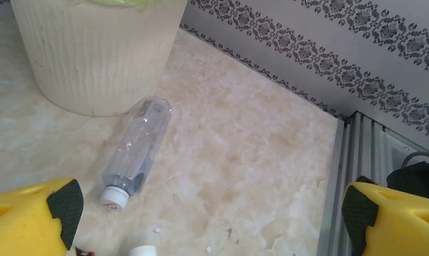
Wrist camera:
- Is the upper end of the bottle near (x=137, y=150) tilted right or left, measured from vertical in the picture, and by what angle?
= 27 degrees right
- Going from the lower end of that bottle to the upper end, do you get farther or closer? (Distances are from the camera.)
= Farther
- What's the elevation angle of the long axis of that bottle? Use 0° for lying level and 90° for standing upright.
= 1 degree
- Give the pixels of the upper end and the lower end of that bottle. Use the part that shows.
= (x=163, y=99) and (x=108, y=208)
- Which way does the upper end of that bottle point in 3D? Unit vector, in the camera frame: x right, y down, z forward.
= (0.20, -0.74, 0.64)
